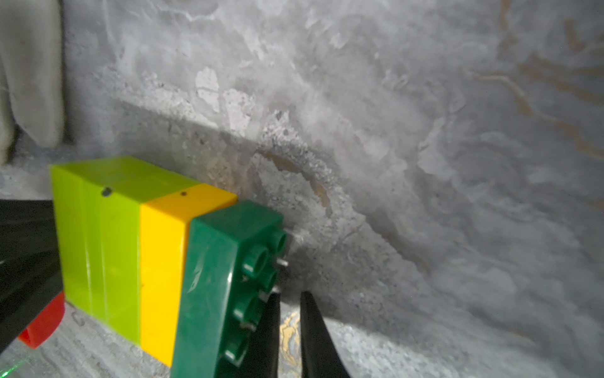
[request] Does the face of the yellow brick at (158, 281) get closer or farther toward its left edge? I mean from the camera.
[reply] Farther.
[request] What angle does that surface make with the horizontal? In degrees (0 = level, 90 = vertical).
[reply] 3°.
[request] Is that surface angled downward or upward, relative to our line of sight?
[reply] Down.
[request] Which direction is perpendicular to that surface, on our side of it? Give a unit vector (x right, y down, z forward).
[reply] x=-0.29, y=0.21, z=-0.93
